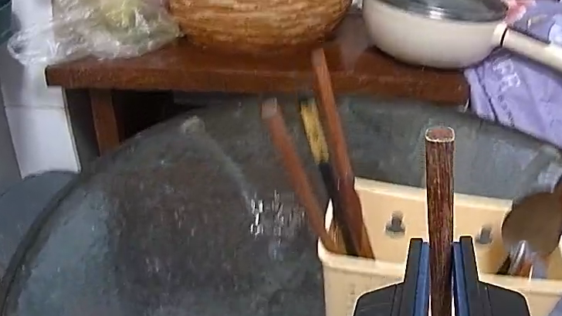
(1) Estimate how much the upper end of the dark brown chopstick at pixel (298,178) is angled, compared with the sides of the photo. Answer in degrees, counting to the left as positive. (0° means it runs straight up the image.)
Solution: 24
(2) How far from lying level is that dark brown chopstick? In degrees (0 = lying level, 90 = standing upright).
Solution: 67°
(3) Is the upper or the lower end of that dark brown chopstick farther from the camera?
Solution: lower
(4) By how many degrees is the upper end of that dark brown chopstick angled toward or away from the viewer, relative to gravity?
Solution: away by 6°
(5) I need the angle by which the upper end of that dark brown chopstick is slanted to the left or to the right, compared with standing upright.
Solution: left by 23°
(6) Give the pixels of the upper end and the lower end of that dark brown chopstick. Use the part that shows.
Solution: (266,101) and (333,255)
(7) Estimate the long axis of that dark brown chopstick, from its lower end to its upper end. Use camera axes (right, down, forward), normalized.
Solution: x=-0.37, y=-0.83, z=-0.42
